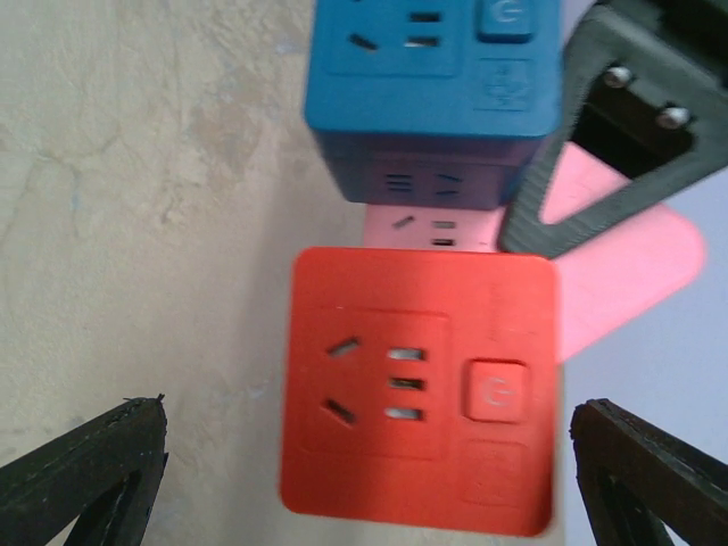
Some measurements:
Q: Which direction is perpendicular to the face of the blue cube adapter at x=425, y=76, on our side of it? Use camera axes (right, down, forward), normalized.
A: x=-0.13, y=-0.05, z=-0.99
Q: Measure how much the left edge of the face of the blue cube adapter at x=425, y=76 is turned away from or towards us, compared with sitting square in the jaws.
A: Away from us by 7°
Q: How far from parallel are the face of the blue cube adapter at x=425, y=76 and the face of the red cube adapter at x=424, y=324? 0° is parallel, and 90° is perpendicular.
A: 3°
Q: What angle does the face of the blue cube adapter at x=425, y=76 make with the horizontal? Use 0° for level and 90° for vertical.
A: 55°
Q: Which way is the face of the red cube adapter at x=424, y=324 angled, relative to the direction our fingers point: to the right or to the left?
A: To the left
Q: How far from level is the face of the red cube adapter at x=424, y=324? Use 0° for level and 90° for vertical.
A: 56°
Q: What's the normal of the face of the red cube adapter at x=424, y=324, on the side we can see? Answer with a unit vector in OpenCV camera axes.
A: x=-0.15, y=-0.10, z=-0.98
